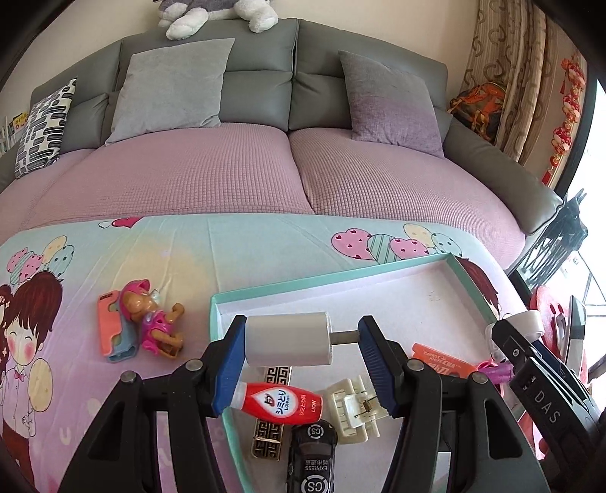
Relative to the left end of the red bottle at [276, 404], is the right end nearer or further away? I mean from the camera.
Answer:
Further away
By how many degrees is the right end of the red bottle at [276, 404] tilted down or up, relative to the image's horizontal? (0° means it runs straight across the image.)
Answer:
12° down
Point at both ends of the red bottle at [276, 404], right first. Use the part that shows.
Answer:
[321, 411] and [233, 393]
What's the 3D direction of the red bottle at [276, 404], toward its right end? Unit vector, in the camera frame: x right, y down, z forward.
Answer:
x=0.94, y=0.33, z=0.14
